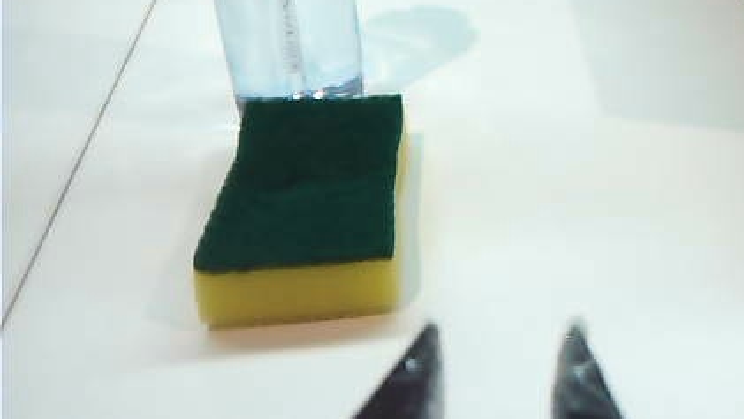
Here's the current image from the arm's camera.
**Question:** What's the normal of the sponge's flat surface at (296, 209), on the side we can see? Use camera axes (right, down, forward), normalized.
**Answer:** (-0.06, -0.76, -0.65)

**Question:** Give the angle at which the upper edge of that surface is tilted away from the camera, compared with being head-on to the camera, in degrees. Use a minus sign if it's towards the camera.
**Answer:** 50

